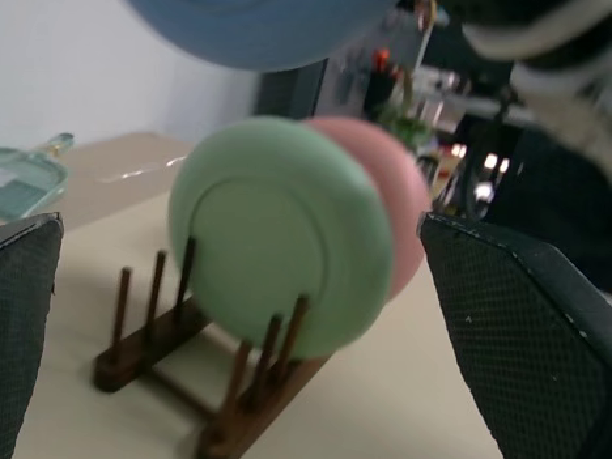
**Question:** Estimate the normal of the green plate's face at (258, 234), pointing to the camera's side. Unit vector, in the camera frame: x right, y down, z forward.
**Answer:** x=-0.43, y=0.25, z=-0.87

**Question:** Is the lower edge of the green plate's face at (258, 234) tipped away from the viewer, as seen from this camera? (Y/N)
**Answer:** Y

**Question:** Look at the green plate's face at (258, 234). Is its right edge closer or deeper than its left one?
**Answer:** Closer

